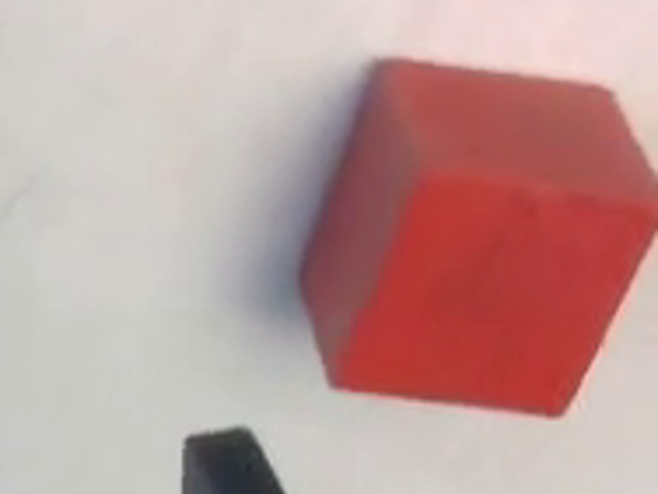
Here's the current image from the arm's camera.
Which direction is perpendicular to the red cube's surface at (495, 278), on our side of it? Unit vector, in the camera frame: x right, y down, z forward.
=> [0.14, 0.49, -0.86]
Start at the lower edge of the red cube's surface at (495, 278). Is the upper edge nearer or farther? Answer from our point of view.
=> nearer
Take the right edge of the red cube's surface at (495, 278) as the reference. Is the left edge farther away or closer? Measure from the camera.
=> closer
